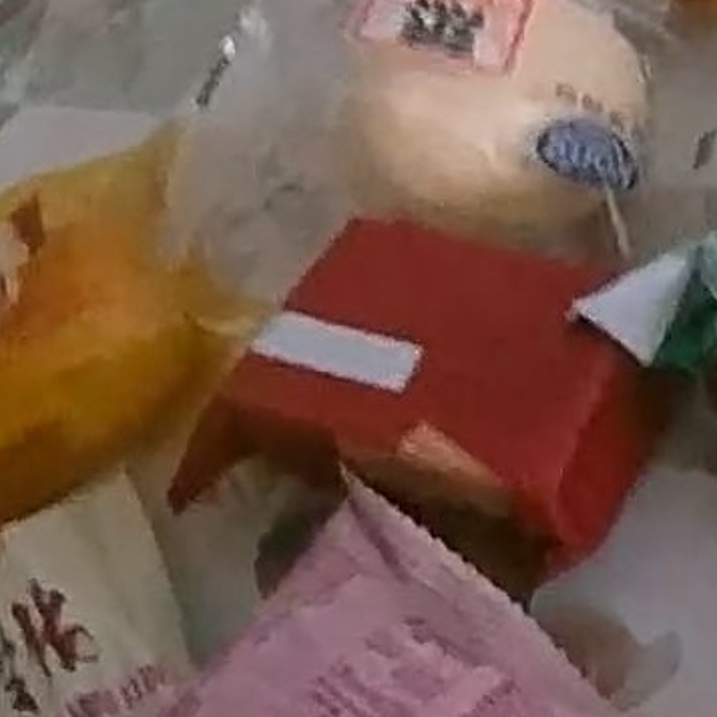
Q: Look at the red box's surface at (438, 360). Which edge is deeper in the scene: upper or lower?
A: Upper.
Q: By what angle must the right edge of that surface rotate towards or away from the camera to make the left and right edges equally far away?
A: Turn it away from the camera by 21°.
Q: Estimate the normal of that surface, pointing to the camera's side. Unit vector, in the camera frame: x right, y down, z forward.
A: (-0.34, -0.58, -0.74)
